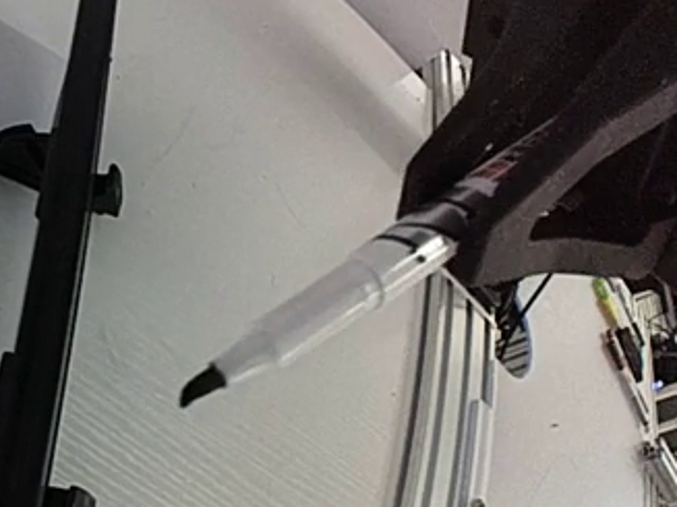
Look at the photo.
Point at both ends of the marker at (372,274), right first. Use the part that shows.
(554,127) and (182,406)
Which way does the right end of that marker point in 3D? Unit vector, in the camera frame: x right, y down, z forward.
(0.72, -0.49, 0.48)
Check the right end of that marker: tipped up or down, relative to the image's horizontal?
Up.
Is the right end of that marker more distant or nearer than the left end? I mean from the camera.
More distant.
